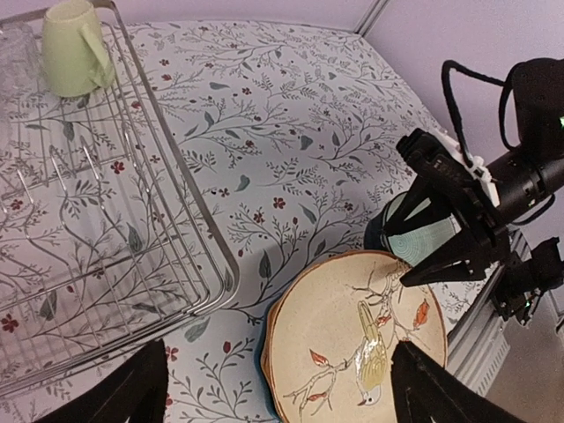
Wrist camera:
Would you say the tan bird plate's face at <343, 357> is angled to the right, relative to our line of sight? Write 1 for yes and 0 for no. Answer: 1
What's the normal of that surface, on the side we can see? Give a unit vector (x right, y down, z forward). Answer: x=0.32, y=-0.37, z=-0.87
